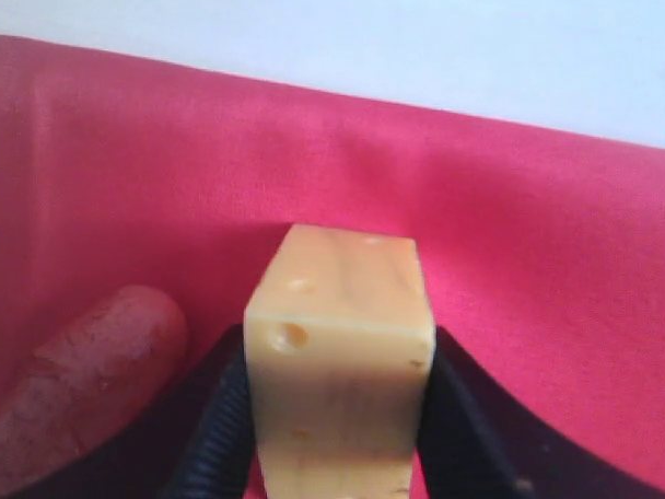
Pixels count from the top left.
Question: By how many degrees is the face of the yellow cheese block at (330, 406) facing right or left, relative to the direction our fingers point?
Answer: Left by 6°.

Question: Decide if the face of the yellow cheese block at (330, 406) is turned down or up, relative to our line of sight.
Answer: Down.

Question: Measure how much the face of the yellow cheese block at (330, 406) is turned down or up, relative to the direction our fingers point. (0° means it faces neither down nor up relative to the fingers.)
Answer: Down by 7°.

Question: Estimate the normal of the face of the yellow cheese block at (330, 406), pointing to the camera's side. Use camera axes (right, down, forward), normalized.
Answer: (-0.10, 0.52, -0.85)

